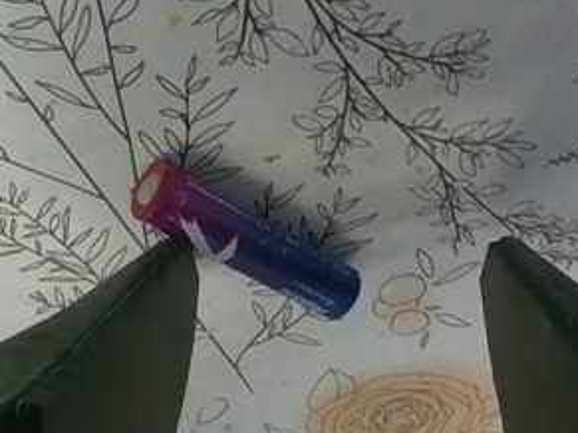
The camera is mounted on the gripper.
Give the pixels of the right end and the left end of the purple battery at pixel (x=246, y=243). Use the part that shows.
(x=354, y=303) and (x=137, y=182)
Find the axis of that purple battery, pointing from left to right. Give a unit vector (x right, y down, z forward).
x=0.77, y=0.46, z=0.43
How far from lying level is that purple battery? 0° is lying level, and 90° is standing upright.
4 deg
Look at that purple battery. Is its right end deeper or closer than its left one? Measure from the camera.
deeper
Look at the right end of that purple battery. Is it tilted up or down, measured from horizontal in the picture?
down
